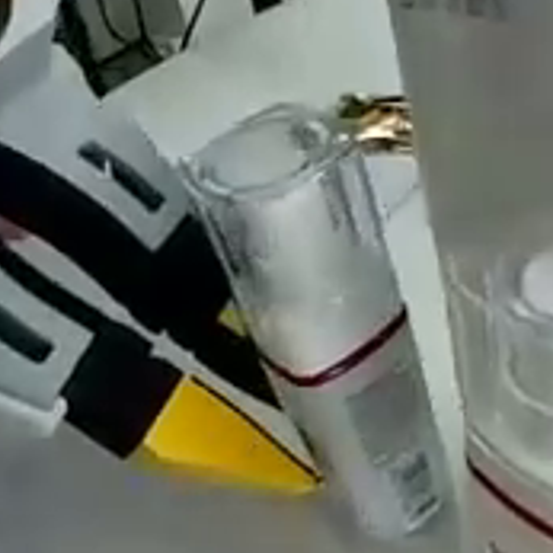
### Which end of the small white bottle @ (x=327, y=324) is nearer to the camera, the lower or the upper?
Upper.

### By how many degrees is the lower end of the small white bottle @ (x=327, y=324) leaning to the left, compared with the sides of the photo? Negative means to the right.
-20

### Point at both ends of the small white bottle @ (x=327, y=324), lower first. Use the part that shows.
(x=407, y=533) and (x=256, y=112)

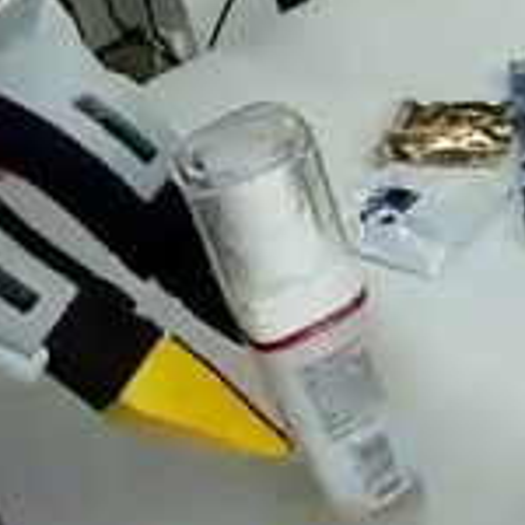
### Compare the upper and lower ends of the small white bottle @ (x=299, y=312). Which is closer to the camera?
Upper.

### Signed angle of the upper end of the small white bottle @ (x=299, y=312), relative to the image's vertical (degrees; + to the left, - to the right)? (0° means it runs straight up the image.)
20

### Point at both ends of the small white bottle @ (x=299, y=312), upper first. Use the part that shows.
(x=231, y=112) and (x=373, y=509)

